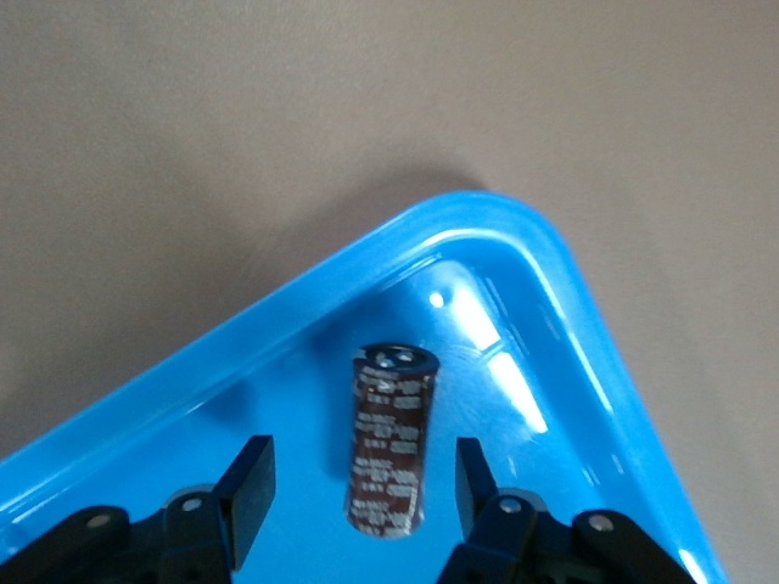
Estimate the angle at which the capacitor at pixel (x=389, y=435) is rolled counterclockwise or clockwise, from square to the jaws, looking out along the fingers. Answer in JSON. {"direction": "CW", "degrees": 4}
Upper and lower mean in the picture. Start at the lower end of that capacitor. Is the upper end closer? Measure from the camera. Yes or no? yes
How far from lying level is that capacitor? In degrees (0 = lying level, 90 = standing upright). 1 degree
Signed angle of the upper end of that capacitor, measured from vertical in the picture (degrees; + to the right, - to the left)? 4
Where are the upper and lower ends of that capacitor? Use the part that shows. (x=394, y=343) and (x=382, y=537)
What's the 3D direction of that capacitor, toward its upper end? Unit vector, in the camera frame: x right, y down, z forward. x=0.06, y=-0.97, z=-0.23
